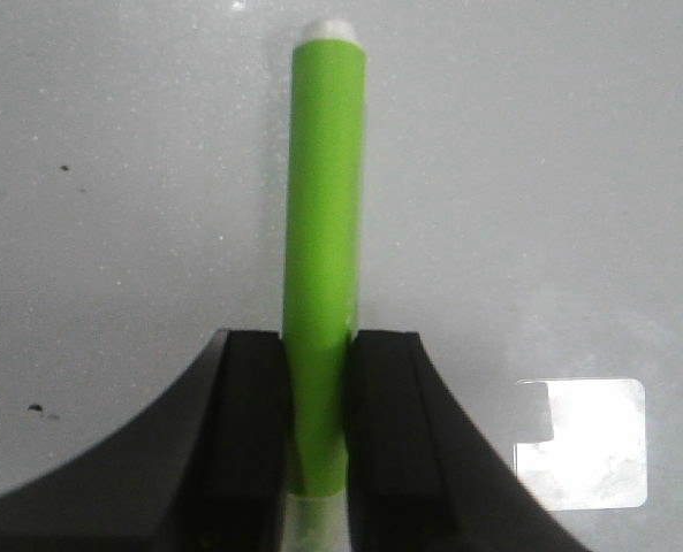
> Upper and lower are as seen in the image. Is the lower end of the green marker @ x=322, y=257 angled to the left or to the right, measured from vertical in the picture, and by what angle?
2° left
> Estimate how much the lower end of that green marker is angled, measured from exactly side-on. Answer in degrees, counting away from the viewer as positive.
3
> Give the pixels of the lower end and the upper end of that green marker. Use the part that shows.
x=314, y=496 and x=330, y=20
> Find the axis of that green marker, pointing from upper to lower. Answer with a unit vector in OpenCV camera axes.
x=-0.03, y=1.00, z=0.08
